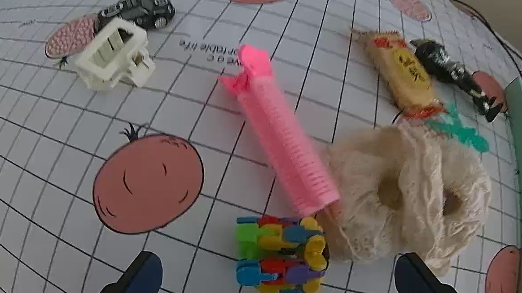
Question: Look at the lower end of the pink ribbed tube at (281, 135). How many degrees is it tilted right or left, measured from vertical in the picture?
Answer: 27 deg right

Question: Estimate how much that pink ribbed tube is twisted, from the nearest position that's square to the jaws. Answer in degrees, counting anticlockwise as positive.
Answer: 29

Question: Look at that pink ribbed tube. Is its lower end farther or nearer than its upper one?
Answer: Nearer

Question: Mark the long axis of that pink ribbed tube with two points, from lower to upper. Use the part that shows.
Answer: (326, 223) and (235, 48)

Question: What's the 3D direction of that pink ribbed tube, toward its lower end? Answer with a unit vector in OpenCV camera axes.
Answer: x=0.40, y=0.84, z=-0.37

